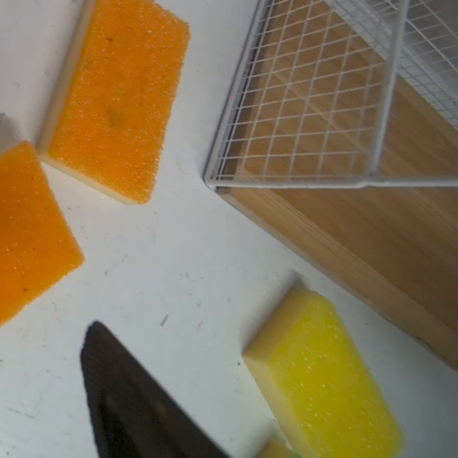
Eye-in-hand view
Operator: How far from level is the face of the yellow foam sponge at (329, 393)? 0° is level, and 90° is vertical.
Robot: 1 degree
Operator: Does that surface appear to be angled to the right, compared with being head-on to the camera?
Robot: Yes
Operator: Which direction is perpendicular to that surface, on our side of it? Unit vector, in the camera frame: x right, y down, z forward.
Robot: [0.79, 0.06, -0.61]
